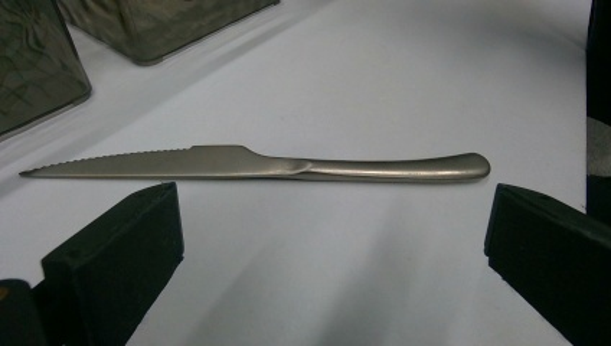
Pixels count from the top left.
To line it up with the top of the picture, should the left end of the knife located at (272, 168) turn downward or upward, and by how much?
Turn it 2 degrees down.
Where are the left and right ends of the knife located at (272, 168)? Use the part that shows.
(19, 161) and (490, 173)
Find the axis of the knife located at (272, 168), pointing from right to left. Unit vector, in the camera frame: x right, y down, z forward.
x=-0.99, y=-0.02, z=-0.15
